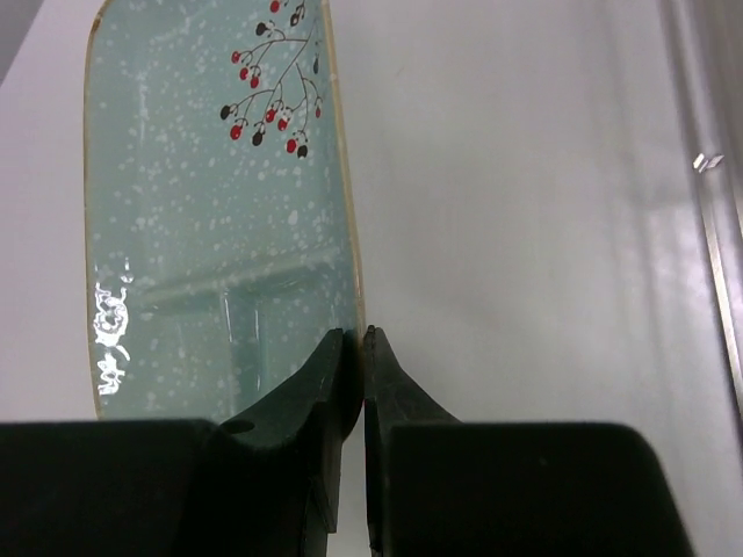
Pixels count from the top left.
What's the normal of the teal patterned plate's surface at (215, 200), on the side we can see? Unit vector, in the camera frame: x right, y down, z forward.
(-0.32, -0.11, -0.94)
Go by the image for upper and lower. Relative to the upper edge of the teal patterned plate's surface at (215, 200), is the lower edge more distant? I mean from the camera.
no
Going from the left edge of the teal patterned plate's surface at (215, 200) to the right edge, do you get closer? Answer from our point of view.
yes
